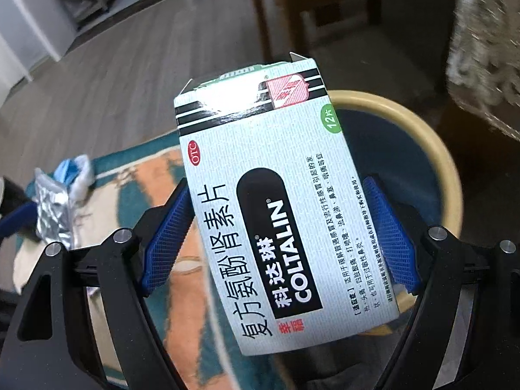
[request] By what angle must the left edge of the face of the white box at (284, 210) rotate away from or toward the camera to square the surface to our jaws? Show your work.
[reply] Normal (right, down, forward): [-0.11, -0.08, -0.99]
Line between the fingertips: [1.00, 0.01, -0.08]
Result: turn it toward the camera by 2 degrees
